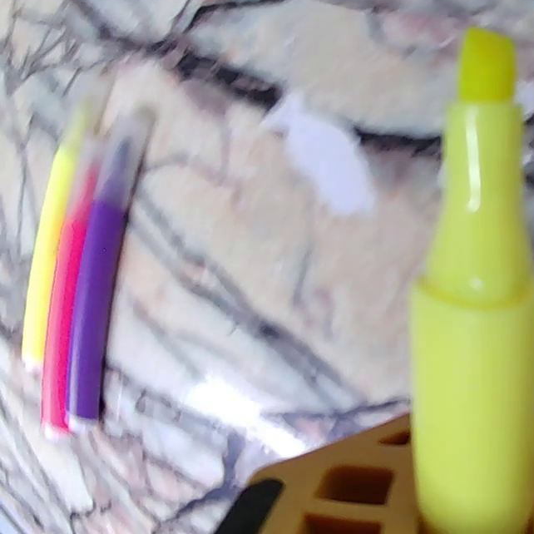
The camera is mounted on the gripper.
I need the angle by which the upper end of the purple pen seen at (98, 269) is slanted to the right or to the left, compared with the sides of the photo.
9 deg to the right
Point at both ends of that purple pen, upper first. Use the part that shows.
(136, 105) and (83, 432)
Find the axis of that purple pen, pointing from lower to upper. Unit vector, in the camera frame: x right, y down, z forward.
[0.21, -0.98, -0.01]
